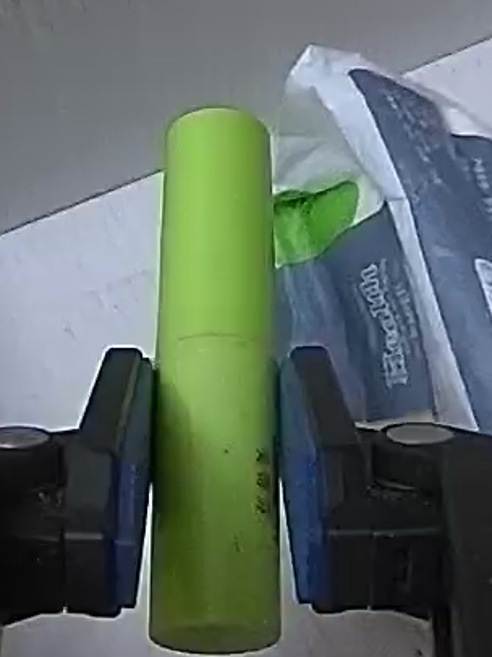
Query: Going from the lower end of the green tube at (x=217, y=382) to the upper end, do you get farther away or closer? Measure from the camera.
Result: farther away
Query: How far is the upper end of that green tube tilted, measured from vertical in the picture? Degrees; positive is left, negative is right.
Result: -1
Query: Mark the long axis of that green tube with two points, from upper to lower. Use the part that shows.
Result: (x=222, y=109) and (x=212, y=653)
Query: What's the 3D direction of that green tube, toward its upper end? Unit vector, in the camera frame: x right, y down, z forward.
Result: x=0.00, y=-0.87, z=0.50
